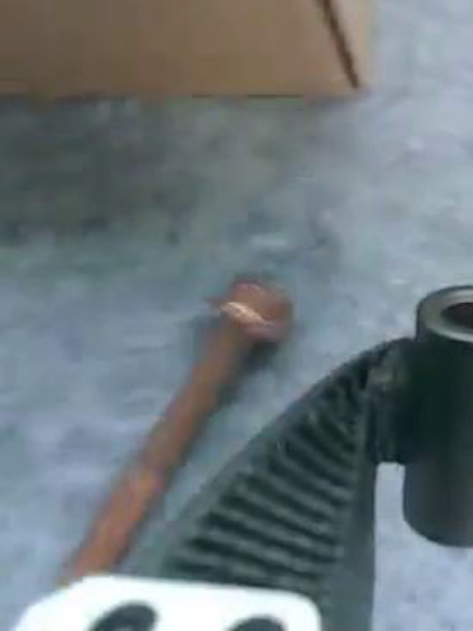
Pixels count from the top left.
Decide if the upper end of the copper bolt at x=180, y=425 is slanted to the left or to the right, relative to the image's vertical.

To the right.

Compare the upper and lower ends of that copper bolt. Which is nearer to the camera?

The upper end.

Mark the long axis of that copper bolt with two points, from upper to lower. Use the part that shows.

x=268, y=284 and x=80, y=588

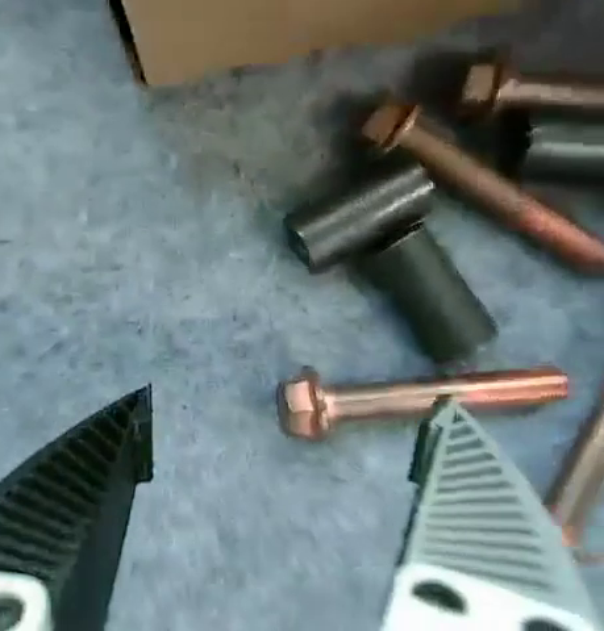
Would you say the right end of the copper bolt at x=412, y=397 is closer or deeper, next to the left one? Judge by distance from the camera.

Deeper.

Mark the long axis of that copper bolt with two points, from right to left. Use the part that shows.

x=568, y=380 and x=278, y=412

